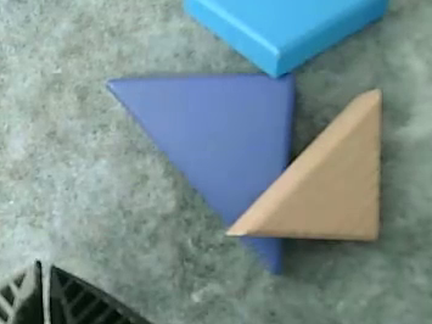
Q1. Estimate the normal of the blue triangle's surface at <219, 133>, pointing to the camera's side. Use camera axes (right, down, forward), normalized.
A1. [-0.04, -0.15, -0.99]

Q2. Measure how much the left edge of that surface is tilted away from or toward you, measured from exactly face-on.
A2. 2 degrees away

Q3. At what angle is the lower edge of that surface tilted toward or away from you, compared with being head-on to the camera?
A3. 12 degrees toward

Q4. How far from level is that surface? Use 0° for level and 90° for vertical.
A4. 2 degrees

